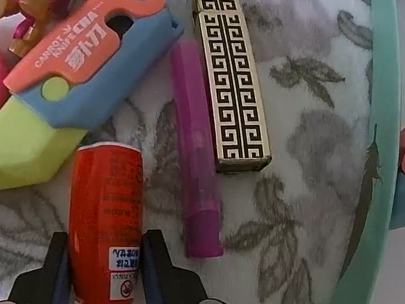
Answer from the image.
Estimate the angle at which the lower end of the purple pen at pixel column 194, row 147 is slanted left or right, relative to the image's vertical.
5° right
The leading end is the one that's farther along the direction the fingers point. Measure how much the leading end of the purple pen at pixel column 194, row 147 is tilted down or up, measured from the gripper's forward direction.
55° up
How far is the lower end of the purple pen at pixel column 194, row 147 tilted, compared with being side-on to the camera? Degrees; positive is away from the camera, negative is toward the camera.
-21
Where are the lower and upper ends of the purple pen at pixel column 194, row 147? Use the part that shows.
column 202, row 257 and column 181, row 37
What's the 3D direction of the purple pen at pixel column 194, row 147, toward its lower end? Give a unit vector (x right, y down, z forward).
[0.10, 0.94, -0.31]
